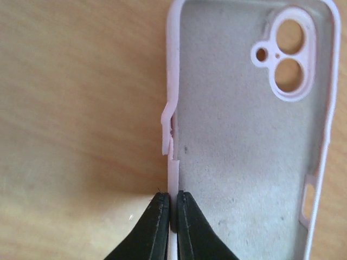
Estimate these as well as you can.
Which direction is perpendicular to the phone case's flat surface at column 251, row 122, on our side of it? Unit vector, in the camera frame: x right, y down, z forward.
[0.22, 0.21, -0.95]

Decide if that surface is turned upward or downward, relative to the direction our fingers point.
Up

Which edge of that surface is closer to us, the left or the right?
Left

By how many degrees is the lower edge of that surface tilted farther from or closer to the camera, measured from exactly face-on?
12° farther

